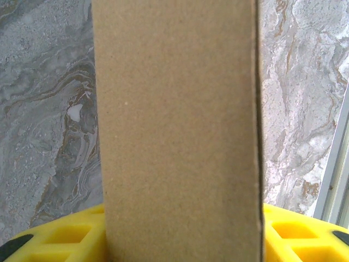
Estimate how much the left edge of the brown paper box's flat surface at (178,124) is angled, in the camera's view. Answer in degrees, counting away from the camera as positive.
10
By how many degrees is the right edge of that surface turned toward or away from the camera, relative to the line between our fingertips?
9 deg toward
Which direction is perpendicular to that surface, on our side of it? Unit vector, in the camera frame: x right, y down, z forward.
x=-0.18, y=0.12, z=-0.98
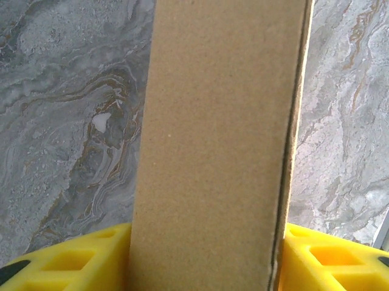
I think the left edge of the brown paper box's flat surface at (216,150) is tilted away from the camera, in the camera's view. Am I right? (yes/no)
Yes
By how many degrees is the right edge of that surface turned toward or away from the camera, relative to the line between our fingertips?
17 deg toward
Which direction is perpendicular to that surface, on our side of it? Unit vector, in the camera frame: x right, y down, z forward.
x=-0.32, y=0.00, z=-0.95
